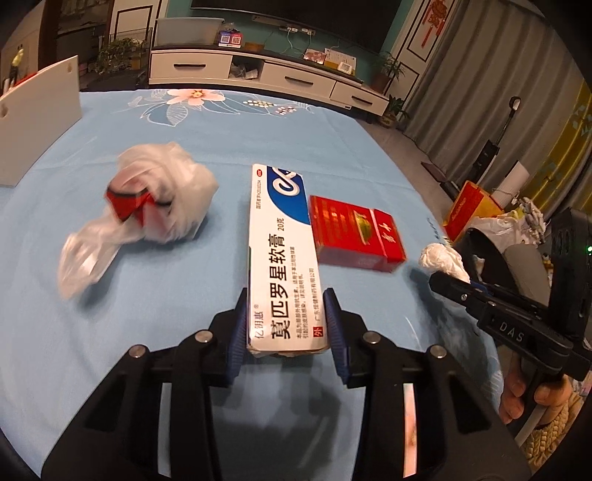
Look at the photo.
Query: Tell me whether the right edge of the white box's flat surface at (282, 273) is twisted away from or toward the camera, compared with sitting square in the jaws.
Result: away from the camera
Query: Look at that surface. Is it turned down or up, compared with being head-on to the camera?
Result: up
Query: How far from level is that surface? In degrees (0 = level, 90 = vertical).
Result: 1°
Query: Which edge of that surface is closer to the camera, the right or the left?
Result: the left edge
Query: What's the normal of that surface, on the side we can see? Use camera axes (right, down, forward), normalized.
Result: x=0.29, y=-0.58, z=-0.76
